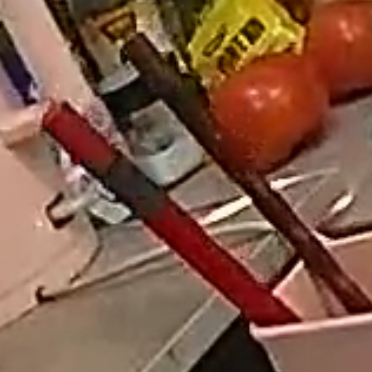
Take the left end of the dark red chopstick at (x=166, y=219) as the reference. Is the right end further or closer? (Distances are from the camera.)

Further

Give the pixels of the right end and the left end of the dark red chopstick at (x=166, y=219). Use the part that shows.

(x=289, y=333) and (x=46, y=104)

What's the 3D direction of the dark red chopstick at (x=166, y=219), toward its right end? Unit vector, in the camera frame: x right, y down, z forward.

(0.72, 0.67, 0.17)

